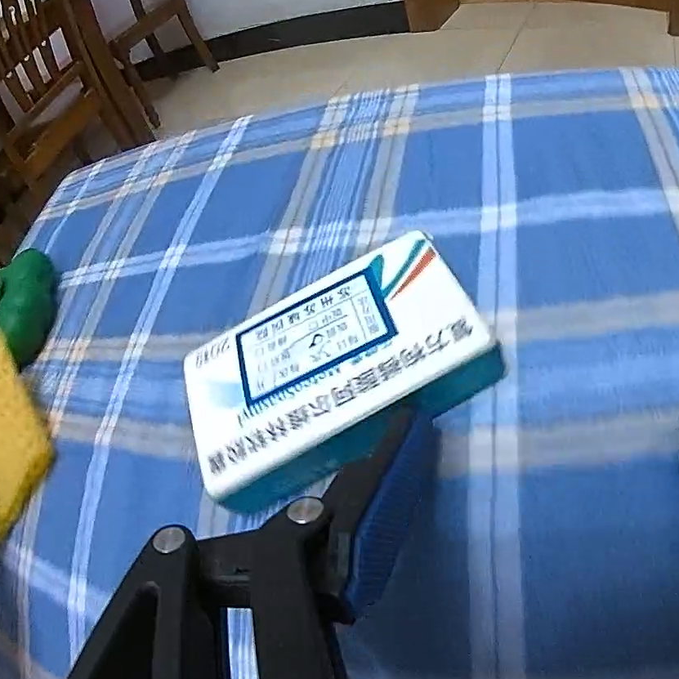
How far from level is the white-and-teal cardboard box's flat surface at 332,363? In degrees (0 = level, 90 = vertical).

1°

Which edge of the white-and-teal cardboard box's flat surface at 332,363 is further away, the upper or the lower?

Upper

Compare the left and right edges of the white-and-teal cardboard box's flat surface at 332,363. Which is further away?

Left

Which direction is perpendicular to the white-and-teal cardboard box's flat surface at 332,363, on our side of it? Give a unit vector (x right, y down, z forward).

(-0.38, -0.52, -0.76)

